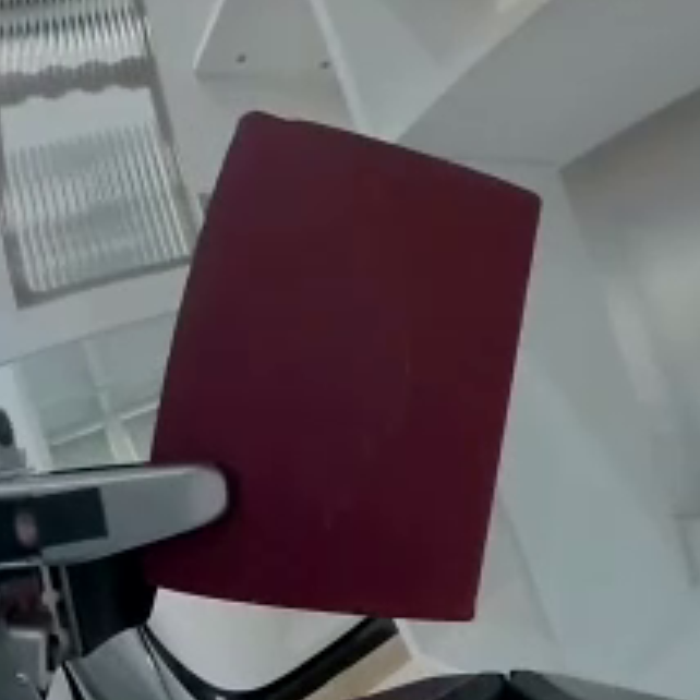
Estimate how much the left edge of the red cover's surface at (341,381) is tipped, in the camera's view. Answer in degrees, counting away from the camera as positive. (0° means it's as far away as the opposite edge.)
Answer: 7
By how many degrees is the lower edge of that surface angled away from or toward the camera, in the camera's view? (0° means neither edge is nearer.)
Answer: Toward the camera by 2 degrees
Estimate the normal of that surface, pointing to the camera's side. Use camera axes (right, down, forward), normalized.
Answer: [-0.11, -0.09, -0.99]
